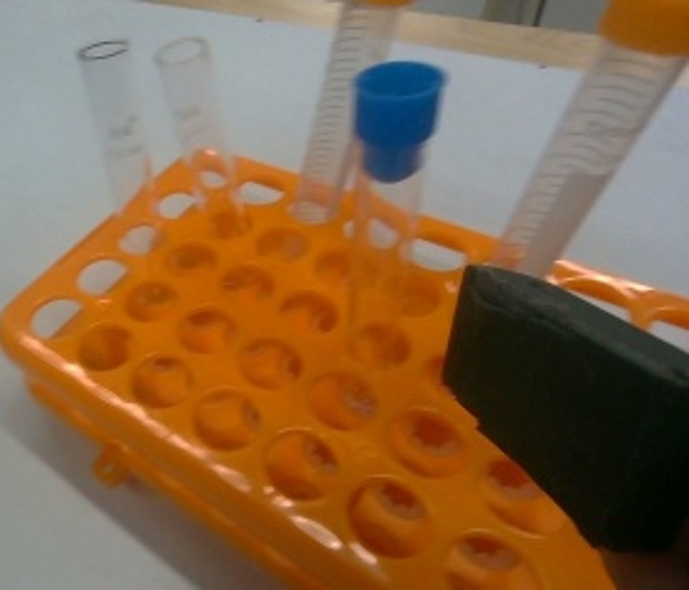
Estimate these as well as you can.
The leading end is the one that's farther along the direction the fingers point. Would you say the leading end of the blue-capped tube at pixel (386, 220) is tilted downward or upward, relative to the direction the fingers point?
down
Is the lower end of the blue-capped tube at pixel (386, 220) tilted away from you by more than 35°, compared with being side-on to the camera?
yes
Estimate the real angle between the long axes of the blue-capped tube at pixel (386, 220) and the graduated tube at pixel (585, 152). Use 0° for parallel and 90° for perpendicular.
12°
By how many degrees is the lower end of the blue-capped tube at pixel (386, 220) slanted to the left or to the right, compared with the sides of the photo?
5° left
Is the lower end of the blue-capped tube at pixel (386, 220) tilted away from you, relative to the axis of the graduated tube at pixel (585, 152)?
yes
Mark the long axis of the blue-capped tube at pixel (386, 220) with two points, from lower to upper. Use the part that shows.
(374, 366) and (399, 61)
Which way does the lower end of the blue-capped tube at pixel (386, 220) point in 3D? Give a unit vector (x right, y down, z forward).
[0.00, 0.58, 0.82]
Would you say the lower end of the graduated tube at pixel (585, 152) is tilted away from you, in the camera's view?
yes
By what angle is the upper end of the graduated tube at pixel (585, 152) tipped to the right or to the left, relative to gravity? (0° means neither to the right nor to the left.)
2° right
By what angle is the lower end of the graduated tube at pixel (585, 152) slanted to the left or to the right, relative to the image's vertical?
30° left
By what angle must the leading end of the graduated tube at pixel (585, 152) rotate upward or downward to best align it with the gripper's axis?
turn it 60° up
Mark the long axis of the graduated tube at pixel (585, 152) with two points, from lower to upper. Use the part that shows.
(516, 271) and (676, 0)
